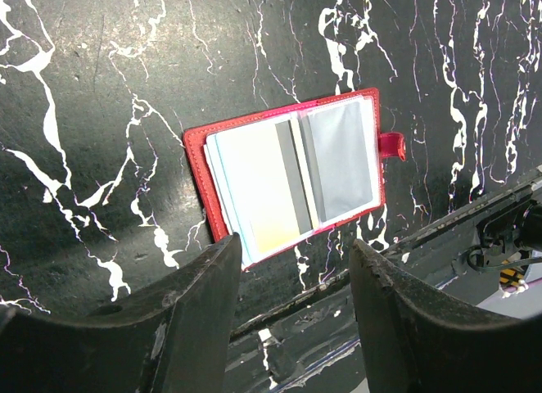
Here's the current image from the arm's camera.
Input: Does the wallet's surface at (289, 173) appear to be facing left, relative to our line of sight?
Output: no
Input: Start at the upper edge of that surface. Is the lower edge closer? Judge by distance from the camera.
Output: no
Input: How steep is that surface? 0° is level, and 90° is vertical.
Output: 1°
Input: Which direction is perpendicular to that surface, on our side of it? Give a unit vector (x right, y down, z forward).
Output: [0.46, 0.19, -0.87]
